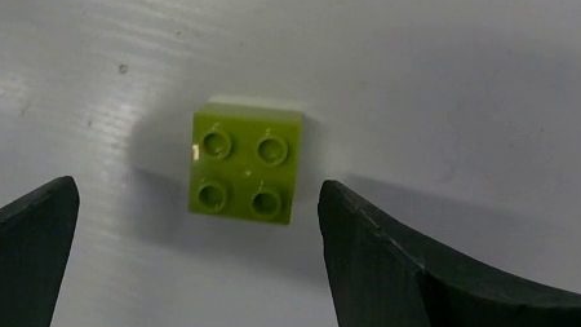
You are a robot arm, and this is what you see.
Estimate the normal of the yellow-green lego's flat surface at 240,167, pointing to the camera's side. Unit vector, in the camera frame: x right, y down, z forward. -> [-0.01, 0.23, -0.97]
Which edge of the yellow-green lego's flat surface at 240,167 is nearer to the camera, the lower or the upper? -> the upper edge
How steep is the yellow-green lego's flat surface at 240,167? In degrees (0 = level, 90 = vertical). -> 3°
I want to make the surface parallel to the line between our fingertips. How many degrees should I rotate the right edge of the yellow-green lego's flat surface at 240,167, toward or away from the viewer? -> turn it away from the viewer by 8°
